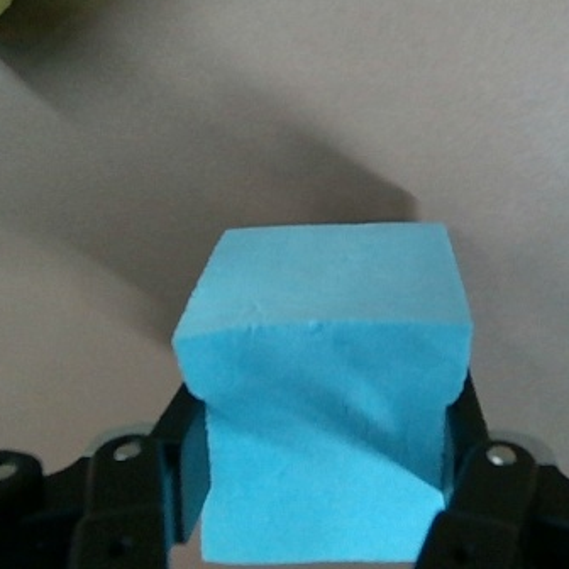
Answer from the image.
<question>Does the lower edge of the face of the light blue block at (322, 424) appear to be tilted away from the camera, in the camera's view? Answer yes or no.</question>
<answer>yes</answer>
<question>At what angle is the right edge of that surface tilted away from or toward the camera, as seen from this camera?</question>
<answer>toward by 5°</answer>
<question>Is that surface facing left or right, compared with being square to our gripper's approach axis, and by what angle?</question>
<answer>left by 1°</answer>
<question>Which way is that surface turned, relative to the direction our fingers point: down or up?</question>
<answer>down</answer>
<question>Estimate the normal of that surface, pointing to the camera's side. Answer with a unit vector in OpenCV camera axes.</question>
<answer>[-0.13, 0.48, -0.87]</answer>
